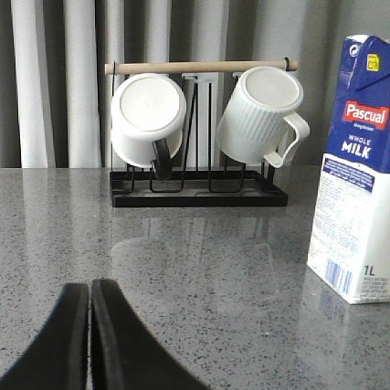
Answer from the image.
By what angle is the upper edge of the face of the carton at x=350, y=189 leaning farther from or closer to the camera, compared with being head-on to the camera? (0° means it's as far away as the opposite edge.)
0 deg
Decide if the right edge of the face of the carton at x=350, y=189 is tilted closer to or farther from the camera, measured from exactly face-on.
closer to the camera
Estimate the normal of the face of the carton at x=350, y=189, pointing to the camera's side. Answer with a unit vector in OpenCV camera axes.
x=-0.95, y=0.00, z=-0.33
